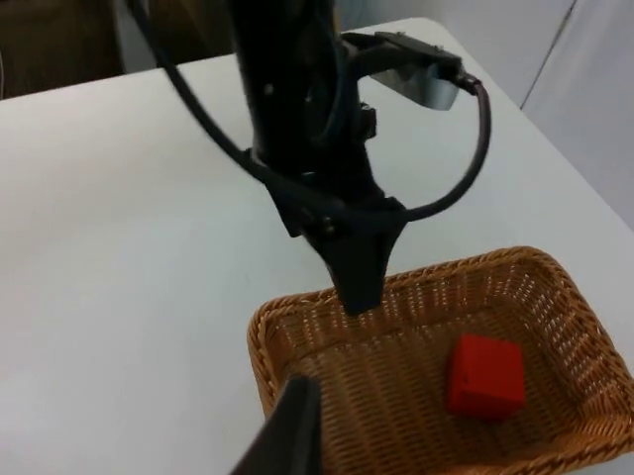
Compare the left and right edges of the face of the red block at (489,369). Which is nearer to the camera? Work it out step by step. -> Normal (right, down, forward): (0.12, -0.57, -0.81)
Result: left
